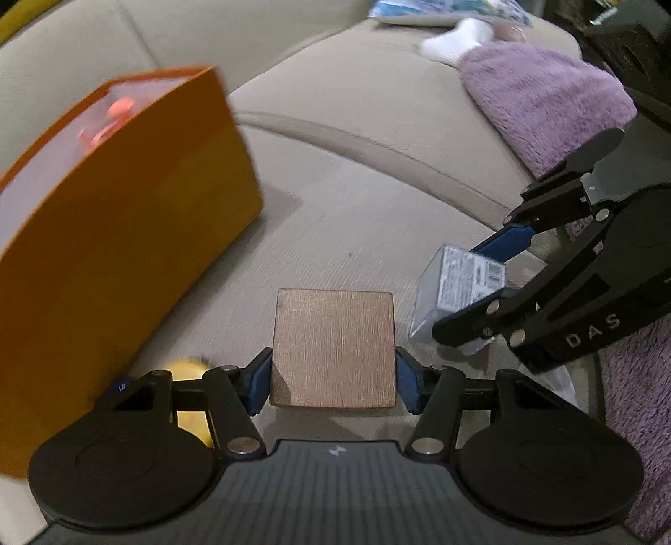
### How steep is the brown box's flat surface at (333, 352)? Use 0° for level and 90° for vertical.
0 degrees

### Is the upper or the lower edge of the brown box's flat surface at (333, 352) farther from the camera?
Upper

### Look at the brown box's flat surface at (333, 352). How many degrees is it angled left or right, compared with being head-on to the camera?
Left by 2 degrees

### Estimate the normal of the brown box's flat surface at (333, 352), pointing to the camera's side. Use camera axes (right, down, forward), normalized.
(-0.03, -0.48, -0.88)

